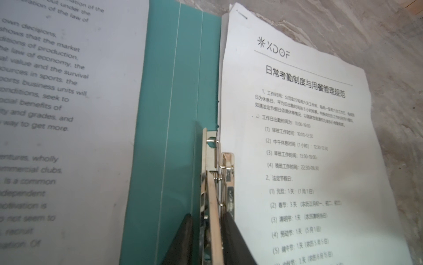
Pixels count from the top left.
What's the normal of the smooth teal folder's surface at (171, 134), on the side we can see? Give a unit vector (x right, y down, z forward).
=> x=0.35, y=-0.23, z=-0.91
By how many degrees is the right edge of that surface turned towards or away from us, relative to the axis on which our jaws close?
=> Away by 18°
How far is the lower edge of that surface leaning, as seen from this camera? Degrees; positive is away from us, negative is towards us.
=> -13
